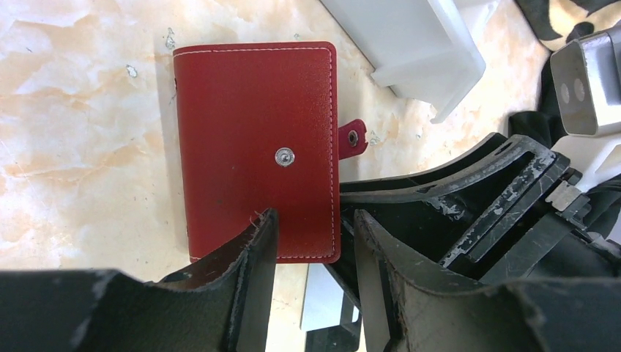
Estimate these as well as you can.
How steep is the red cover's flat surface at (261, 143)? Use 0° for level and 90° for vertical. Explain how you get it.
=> Normal (right, down, forward): x=-0.02, y=0.12, z=-0.99
Up: x=0.58, y=0.04, z=-0.82
Result: 36°
